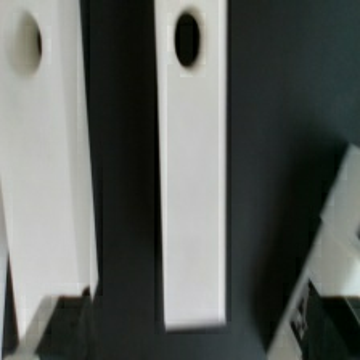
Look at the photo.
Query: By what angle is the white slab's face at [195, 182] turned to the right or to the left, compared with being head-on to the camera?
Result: 8 degrees right
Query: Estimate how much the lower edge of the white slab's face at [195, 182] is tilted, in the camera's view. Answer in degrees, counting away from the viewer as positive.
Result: 14
